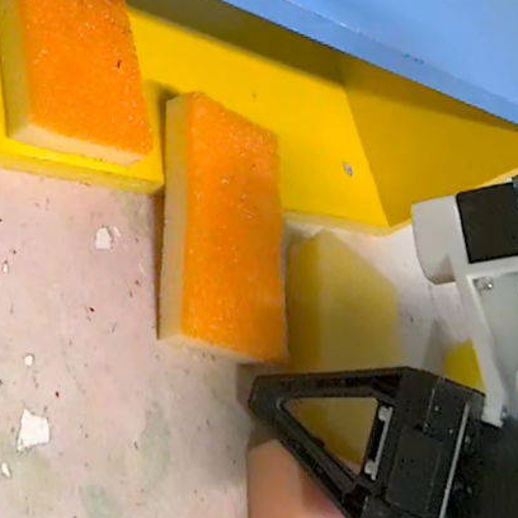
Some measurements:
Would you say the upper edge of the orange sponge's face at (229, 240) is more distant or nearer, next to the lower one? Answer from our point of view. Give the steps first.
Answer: Normal (right, down, forward): [0.74, -0.21, -0.63]
Result: more distant
